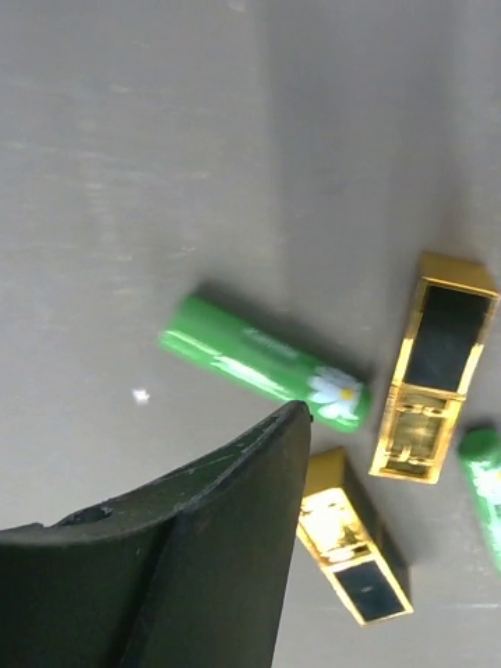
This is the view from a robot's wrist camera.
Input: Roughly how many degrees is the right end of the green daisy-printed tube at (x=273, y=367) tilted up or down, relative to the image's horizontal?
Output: 25 degrees down
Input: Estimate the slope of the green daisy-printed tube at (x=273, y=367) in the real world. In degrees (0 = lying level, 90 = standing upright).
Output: 3 degrees
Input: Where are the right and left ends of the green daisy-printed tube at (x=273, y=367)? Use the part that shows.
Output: (x=369, y=412) and (x=170, y=319)
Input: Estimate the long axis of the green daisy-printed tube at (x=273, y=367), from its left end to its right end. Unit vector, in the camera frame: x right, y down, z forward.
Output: (0.89, 0.44, -0.05)
